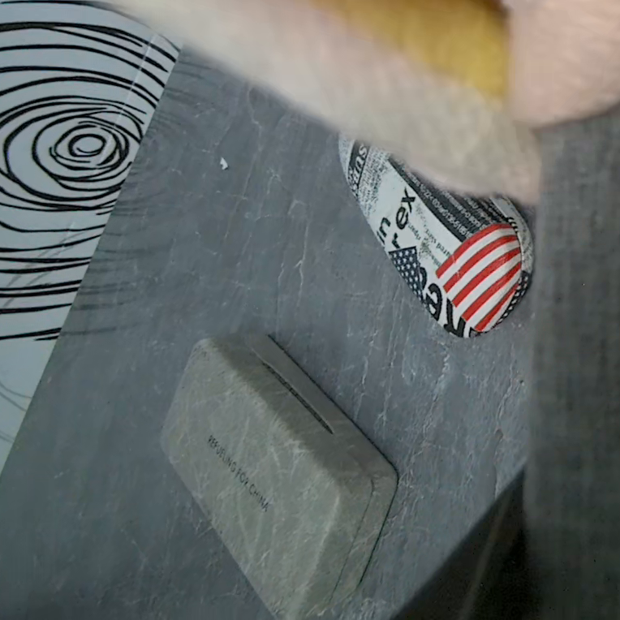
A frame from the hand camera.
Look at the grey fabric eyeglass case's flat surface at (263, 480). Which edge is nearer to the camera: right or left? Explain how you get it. Normal (right, down, forward): [-0.86, -0.02, -0.50]
Result: right
